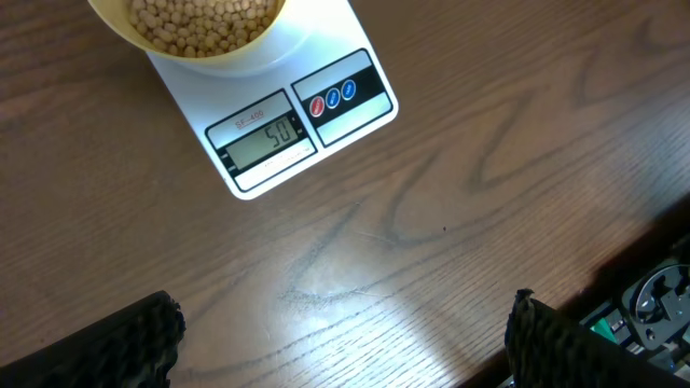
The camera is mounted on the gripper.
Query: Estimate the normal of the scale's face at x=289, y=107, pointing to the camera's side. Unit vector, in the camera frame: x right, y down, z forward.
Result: [0.24, 0.12, -0.96]
